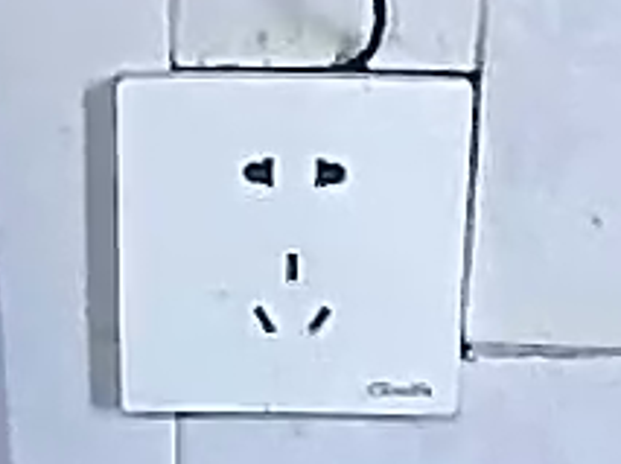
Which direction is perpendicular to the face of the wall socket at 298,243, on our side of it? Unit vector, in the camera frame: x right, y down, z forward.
[0.05, 0.26, -0.96]
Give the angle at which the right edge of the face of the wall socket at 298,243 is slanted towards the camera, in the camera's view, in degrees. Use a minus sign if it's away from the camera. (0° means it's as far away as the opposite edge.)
-3
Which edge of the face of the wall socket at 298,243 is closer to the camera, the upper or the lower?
The upper edge
